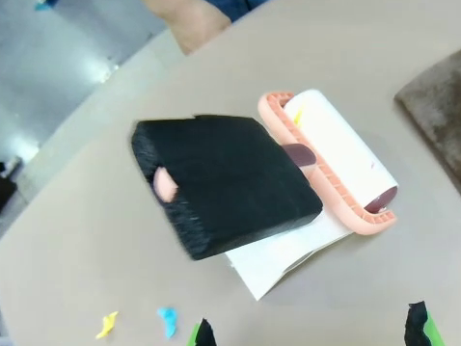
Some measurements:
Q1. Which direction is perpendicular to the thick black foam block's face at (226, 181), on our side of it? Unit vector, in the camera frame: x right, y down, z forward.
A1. [0.43, -0.62, -0.66]

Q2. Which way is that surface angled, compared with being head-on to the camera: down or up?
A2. up

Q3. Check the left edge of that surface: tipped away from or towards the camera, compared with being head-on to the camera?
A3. towards

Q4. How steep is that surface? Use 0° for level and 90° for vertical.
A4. 50 degrees

